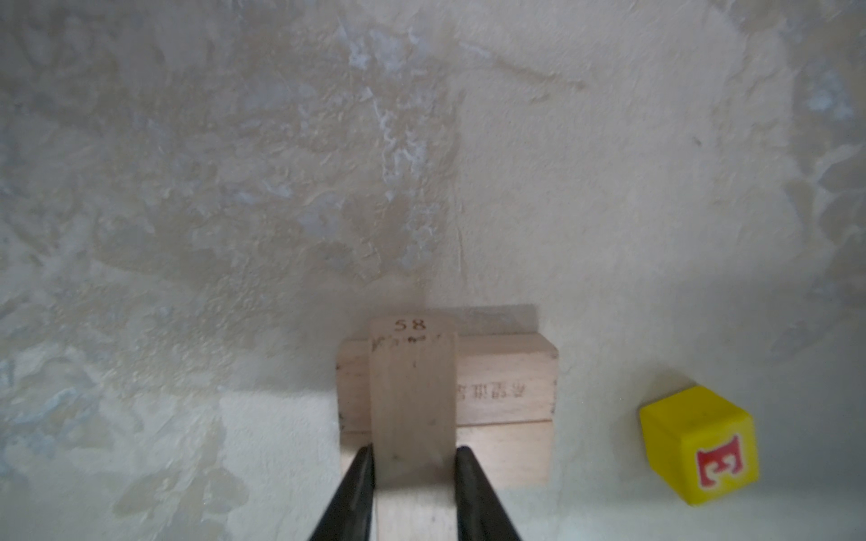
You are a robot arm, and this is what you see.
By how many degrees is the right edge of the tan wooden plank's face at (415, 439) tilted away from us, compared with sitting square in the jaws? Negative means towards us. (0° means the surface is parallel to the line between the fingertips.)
2
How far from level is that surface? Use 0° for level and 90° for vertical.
3 degrees.
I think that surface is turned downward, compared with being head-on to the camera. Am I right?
Yes.
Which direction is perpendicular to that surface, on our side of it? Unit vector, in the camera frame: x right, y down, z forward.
(0.11, 0.16, -0.98)
